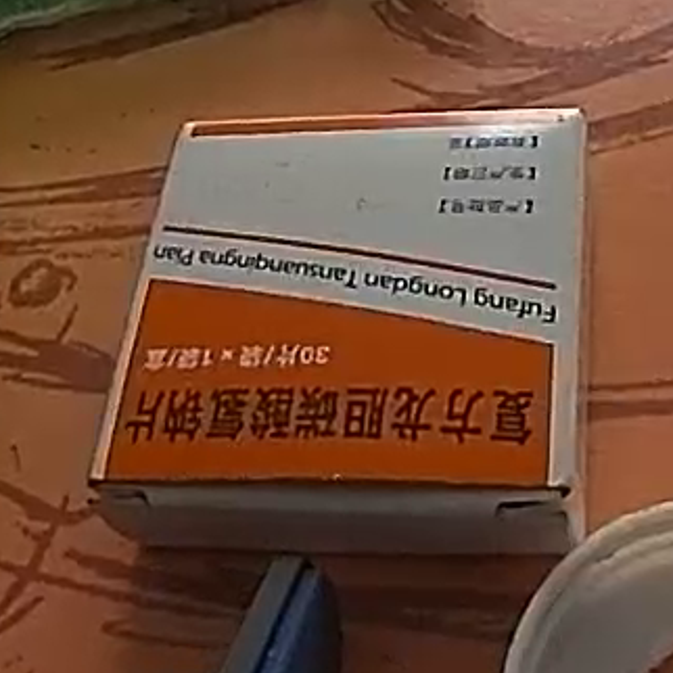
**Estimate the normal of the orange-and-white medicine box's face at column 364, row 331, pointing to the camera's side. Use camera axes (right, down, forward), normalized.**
x=-0.21, y=-0.55, z=-0.81

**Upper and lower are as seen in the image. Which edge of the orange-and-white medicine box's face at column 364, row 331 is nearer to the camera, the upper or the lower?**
the lower edge

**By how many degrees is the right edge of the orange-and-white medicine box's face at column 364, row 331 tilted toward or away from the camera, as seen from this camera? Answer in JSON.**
{"direction": "toward", "degrees": 13}

